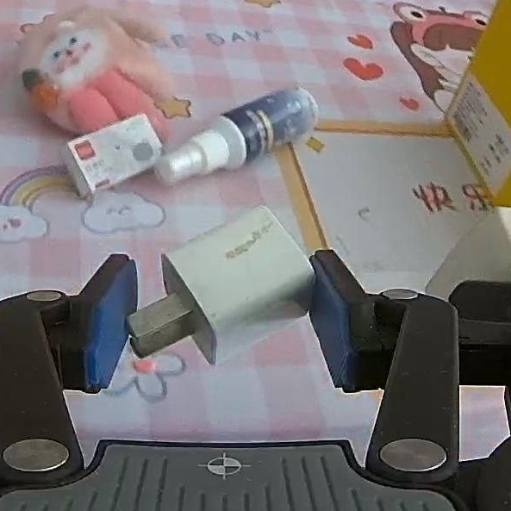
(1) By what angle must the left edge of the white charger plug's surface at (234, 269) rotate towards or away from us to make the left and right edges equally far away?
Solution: turn it 4 deg away from us
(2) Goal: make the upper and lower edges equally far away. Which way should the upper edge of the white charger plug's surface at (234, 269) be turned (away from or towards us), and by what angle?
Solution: turn it 31 deg towards us
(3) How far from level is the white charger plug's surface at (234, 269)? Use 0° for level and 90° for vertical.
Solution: 12 deg
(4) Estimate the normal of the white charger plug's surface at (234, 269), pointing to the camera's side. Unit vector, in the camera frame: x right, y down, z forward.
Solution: [0.08, -0.53, -0.84]
